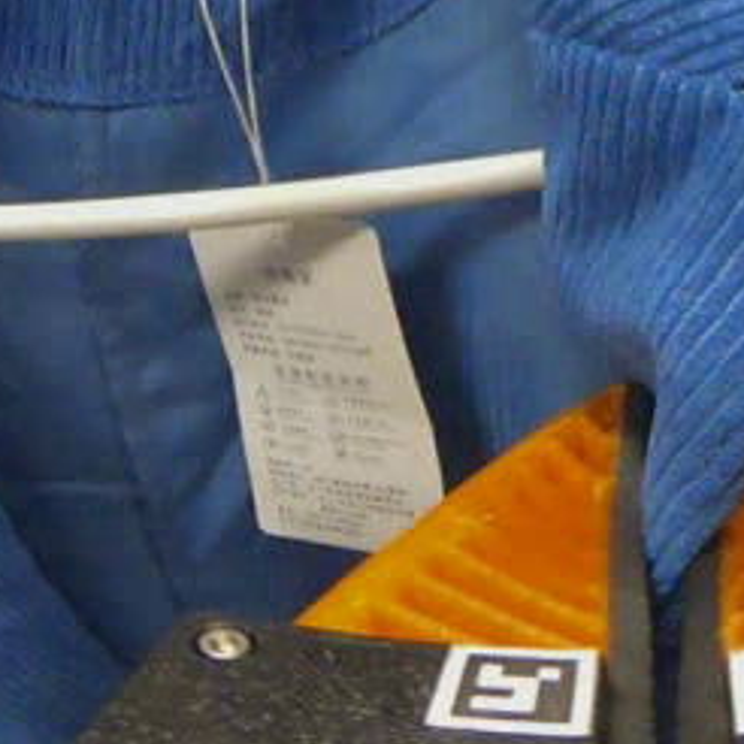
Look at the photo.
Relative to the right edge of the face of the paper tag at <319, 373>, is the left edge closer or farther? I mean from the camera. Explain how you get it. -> Normal (right, down, forward): x=-0.27, y=0.44, z=-0.86
Result: farther
